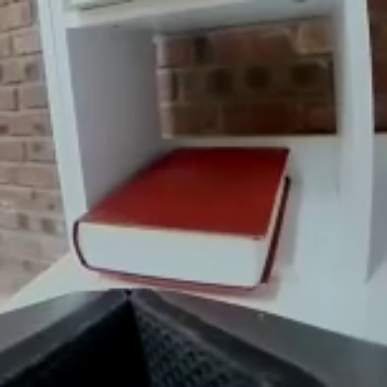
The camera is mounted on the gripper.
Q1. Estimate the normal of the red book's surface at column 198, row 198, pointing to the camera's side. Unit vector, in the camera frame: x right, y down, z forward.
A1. [-0.08, -0.93, -0.35]

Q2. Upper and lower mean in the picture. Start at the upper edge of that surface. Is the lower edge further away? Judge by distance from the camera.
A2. No.

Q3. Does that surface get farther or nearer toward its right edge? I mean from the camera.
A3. Nearer.

